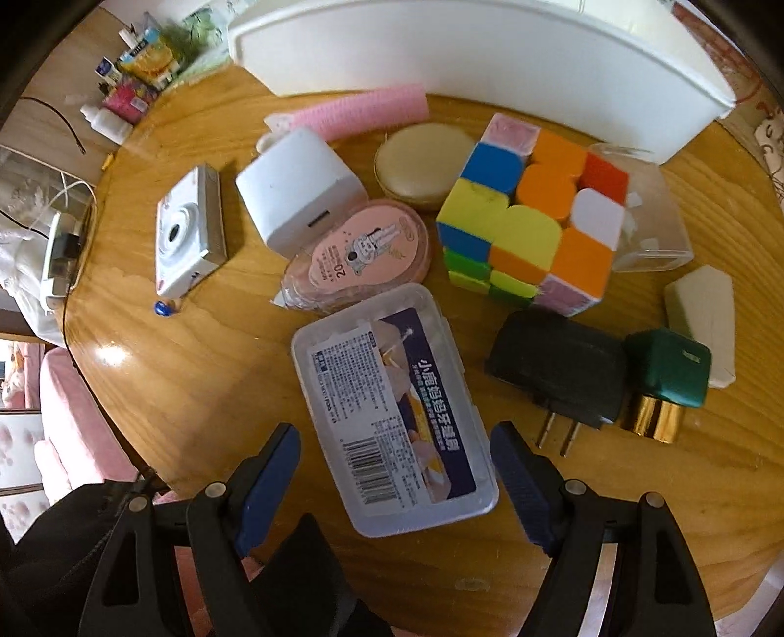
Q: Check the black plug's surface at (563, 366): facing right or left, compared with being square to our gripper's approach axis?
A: left
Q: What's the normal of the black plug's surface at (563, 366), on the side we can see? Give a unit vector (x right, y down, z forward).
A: x=-0.26, y=-0.20, z=-0.94
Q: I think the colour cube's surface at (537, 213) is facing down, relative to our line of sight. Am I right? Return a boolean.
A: false
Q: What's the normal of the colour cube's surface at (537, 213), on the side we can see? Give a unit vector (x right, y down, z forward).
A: x=-0.23, y=-0.14, z=-0.96
